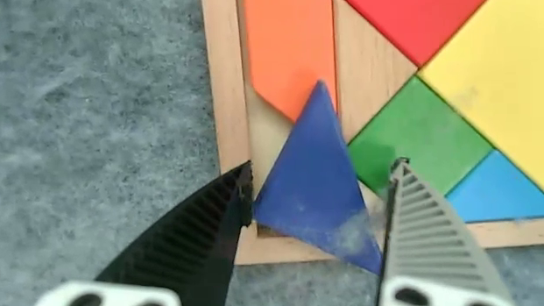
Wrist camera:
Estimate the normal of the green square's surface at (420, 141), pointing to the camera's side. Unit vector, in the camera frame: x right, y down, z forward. [0.02, 0.30, -0.95]
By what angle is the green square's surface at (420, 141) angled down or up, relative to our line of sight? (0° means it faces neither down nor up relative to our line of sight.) 17 degrees down
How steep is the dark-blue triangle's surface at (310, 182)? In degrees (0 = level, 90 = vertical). 3 degrees
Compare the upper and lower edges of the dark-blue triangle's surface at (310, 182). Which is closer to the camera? the upper edge
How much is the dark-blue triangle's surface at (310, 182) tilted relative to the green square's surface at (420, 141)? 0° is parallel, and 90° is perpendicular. 7 degrees
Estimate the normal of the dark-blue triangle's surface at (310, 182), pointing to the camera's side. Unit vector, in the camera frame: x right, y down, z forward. [-0.08, 0.26, -0.96]
